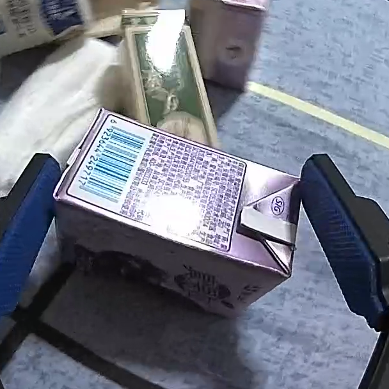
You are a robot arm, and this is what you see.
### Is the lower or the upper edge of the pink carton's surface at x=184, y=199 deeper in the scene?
Upper.

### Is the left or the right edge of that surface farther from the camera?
Right.

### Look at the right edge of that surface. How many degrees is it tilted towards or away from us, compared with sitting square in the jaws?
Away by 14 deg.

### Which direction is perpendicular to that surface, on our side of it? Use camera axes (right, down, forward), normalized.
(0.28, -0.28, -0.92)

